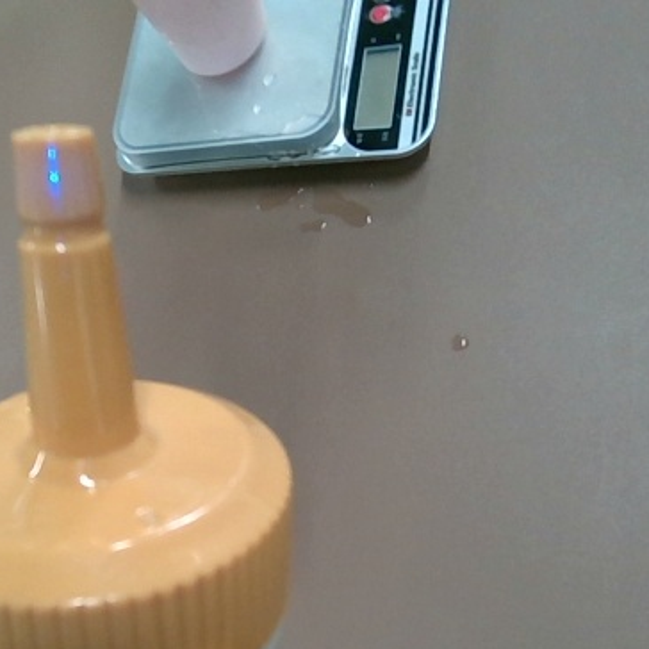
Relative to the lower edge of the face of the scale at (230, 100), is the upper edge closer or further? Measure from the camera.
further
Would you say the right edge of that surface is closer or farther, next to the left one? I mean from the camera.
closer
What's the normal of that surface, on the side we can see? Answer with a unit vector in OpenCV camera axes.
[-0.20, -0.35, -0.92]
